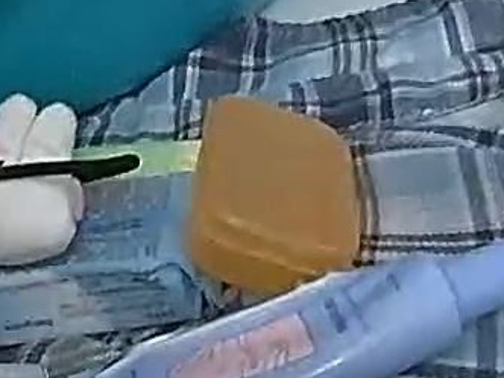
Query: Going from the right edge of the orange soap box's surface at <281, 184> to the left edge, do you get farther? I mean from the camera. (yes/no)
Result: no
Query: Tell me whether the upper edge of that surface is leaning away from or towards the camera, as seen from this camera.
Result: away from the camera
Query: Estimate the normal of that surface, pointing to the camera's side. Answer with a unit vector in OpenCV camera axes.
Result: (0.25, -0.76, -0.60)
